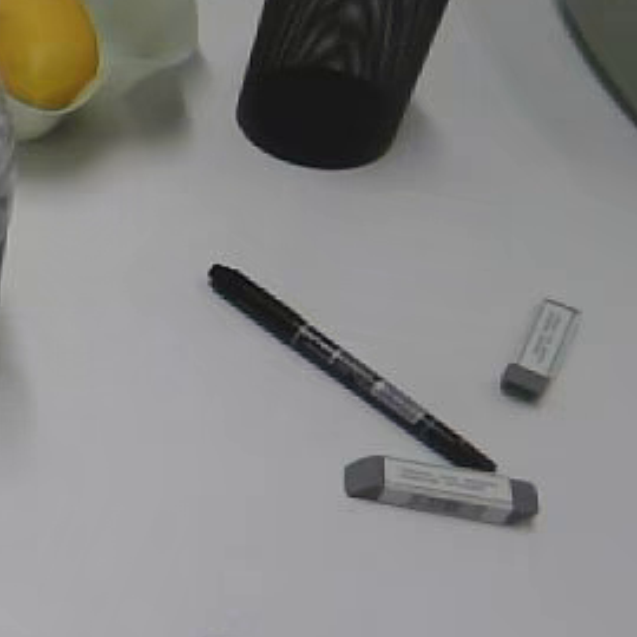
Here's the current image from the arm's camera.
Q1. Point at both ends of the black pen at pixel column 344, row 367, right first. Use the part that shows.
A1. column 491, row 474 and column 210, row 269

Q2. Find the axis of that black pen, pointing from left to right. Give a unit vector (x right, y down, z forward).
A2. [0.75, 0.58, -0.31]

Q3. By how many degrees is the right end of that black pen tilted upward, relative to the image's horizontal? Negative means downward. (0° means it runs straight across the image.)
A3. -36

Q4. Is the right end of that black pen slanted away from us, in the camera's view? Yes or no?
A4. no

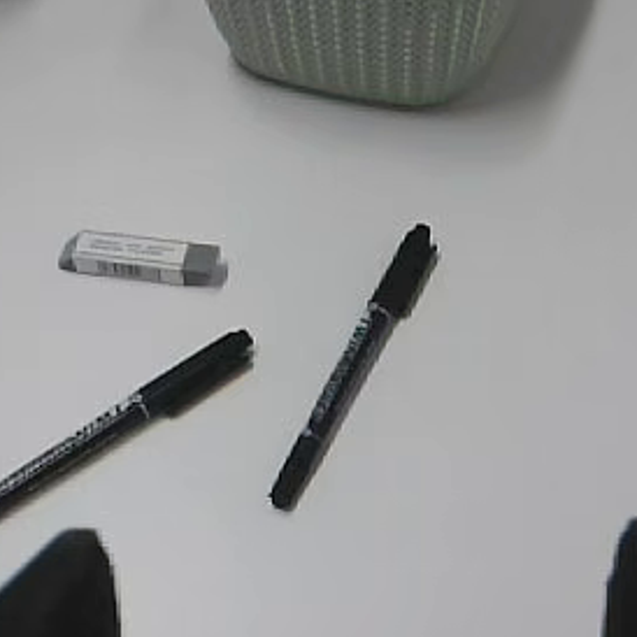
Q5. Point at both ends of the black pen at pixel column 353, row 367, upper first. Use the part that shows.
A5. column 431, row 229 and column 275, row 506

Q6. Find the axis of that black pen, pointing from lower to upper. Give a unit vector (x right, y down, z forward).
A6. [0.43, -0.71, 0.56]

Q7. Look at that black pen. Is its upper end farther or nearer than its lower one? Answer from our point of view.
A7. farther

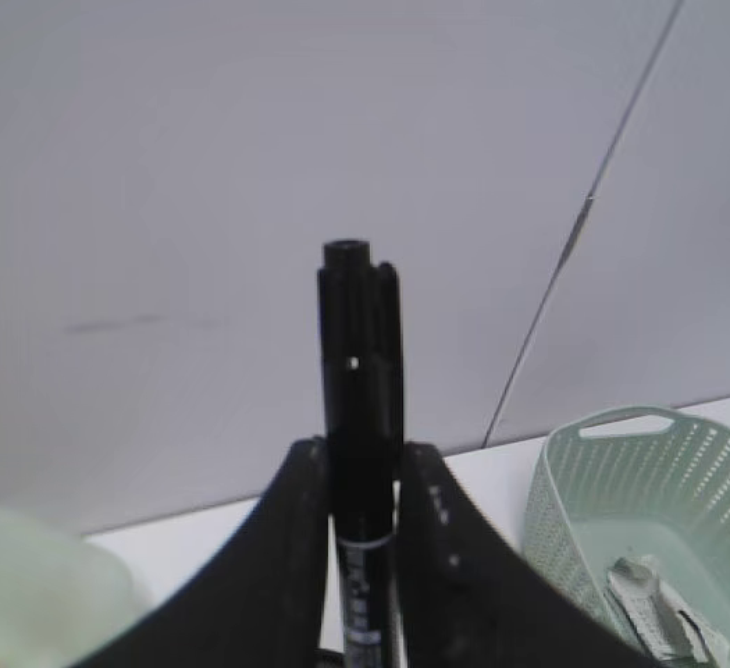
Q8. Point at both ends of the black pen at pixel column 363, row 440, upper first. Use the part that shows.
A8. column 361, row 240 and column 365, row 667

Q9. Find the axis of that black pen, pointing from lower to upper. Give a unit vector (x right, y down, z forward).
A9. [-0.01, -0.97, -0.23]

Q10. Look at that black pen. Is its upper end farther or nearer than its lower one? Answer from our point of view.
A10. nearer

